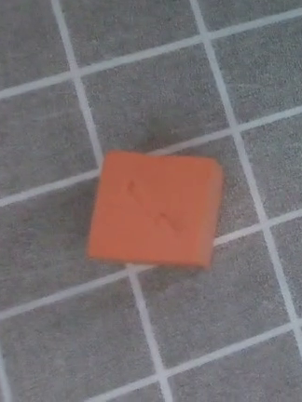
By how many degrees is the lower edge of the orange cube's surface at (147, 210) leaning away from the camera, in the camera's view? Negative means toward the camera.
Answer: -6
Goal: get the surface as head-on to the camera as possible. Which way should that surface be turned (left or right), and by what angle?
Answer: Turn it 6 deg right
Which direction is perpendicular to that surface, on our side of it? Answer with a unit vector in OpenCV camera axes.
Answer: [-0.11, -0.12, -0.99]
